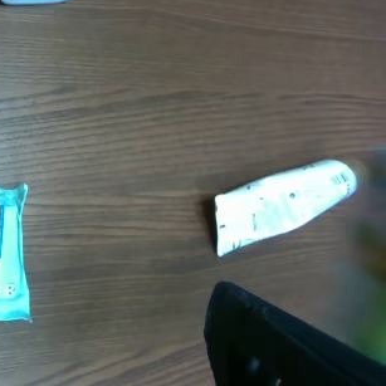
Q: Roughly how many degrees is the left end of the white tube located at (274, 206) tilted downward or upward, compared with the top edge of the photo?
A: 25 degrees downward
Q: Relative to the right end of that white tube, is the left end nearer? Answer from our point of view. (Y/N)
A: Y
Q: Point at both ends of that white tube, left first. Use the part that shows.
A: (207, 237) and (352, 171)
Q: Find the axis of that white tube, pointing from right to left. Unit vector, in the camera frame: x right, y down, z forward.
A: x=-0.74, y=0.36, z=-0.56
